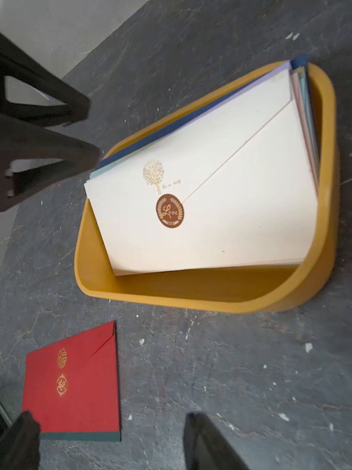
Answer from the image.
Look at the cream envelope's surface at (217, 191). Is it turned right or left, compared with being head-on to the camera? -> Left
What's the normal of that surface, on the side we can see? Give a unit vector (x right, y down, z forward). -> x=-0.59, y=0.27, z=-0.76
